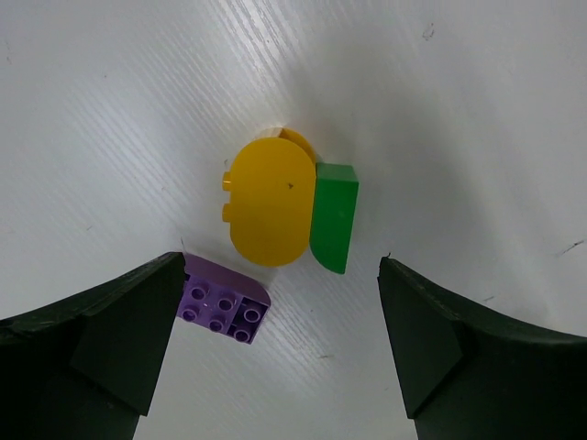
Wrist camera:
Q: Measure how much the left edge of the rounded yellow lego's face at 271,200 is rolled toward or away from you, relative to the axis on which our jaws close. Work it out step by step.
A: Normal (right, down, forward): x=-0.05, y=0.35, z=-0.93
Line between the fingertips: x=1.00, y=0.01, z=-0.01
Result: 3° away
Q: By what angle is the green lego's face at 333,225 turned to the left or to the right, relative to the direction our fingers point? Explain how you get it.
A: Normal (right, down, forward): x=-0.04, y=0.37, z=-0.93
Fingers: x=0.01, y=-0.77, z=0.64
Result: 2° left
